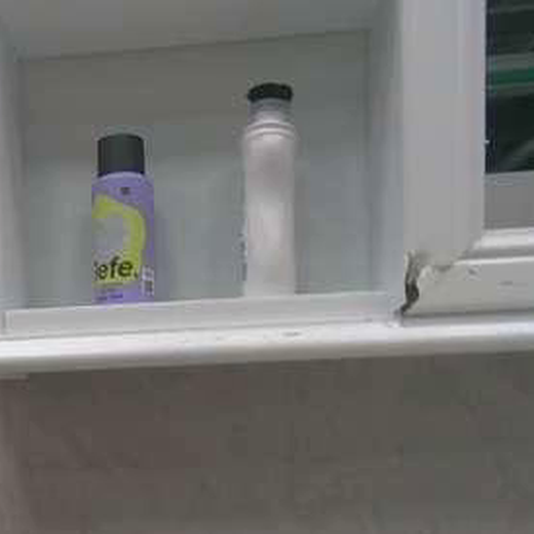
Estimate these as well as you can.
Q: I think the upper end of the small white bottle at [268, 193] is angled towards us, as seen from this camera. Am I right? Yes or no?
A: no
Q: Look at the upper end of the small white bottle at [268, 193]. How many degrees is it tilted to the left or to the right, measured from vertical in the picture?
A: 0°
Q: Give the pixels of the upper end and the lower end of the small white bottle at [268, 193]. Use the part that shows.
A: [268, 83] and [268, 294]
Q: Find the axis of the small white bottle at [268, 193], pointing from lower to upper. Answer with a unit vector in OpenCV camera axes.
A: [-0.03, -0.98, 0.20]
